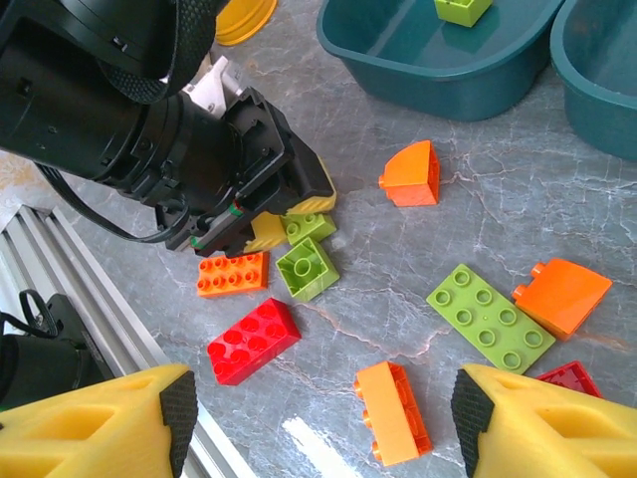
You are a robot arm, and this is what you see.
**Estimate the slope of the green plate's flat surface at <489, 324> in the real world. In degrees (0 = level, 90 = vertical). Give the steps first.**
Normal (right, down, forward): (-0.46, -0.36, -0.81)
Up: (-0.46, -0.35, -0.82)
Result: 1°.

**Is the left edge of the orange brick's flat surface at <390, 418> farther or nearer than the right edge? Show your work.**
Normal (right, down, forward): (-0.45, -0.35, -0.82)
Result: Farther.

